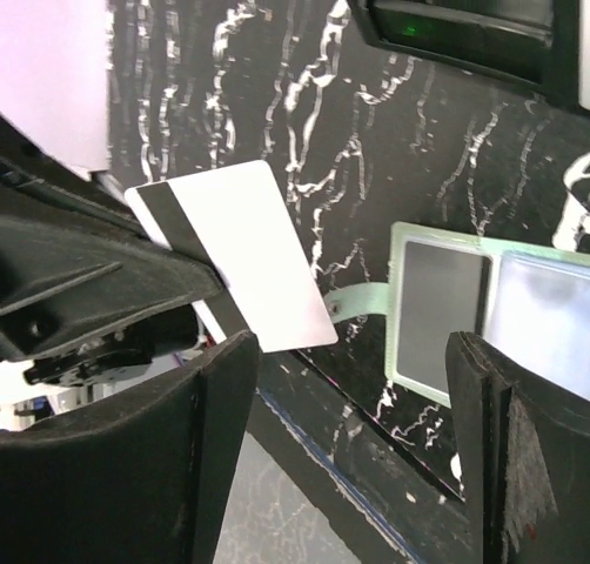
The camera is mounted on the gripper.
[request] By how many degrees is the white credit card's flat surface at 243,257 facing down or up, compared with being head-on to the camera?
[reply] 35° down
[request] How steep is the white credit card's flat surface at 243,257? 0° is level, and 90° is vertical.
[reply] 43°
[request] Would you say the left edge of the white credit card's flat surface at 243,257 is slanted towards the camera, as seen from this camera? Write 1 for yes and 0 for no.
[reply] 0
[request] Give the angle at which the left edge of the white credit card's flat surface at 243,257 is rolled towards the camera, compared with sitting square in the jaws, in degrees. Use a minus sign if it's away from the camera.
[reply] -6
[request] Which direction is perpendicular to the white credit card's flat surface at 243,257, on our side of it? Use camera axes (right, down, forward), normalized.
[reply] (-0.22, 0.59, -0.78)
